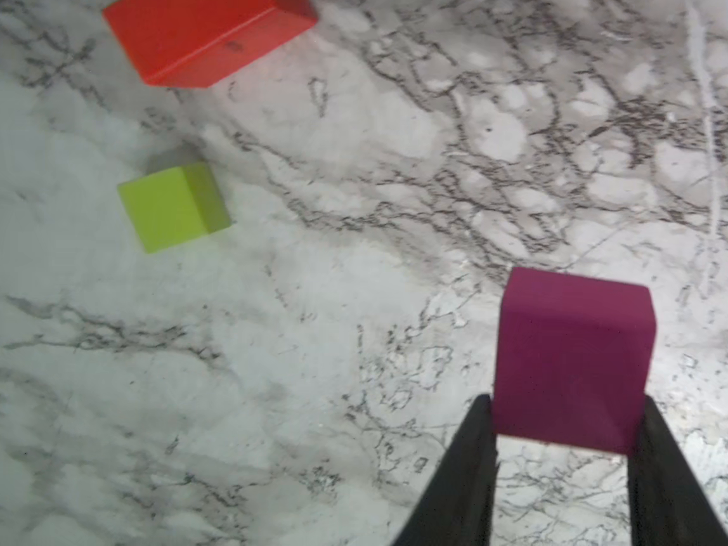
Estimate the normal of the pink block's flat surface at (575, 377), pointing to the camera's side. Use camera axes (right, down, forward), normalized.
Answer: (-0.46, 0.39, -0.80)
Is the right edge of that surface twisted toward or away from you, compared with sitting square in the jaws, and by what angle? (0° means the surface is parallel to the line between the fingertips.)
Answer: 5 degrees toward me
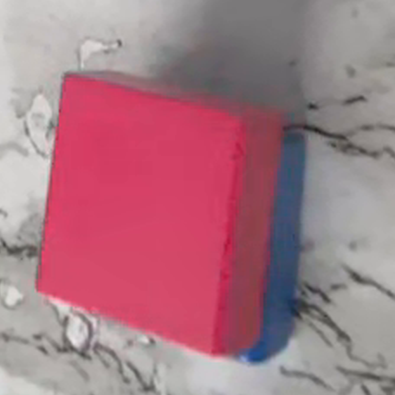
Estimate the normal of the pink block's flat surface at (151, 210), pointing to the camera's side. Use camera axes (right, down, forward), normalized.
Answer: (-0.40, 0.09, -0.91)
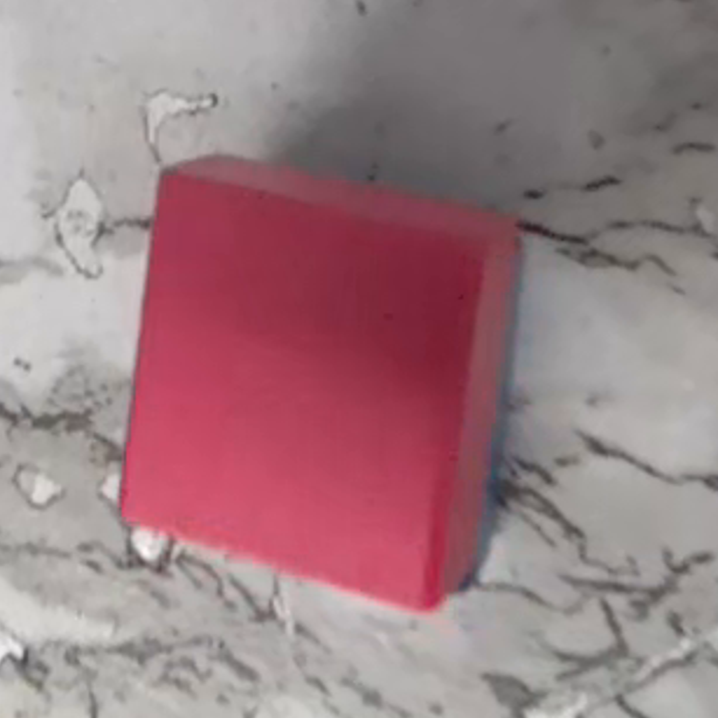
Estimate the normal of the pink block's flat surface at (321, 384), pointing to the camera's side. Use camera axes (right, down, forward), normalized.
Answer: (-0.26, 0.19, -0.95)
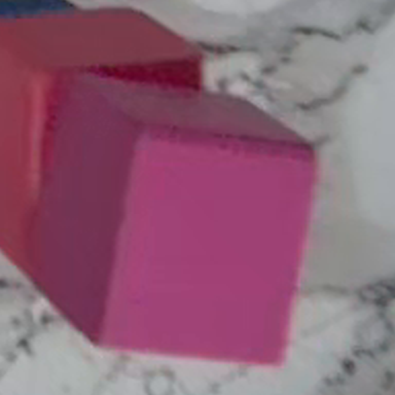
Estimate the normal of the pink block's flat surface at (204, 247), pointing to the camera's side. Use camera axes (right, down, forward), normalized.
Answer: (0.61, 0.46, -0.64)
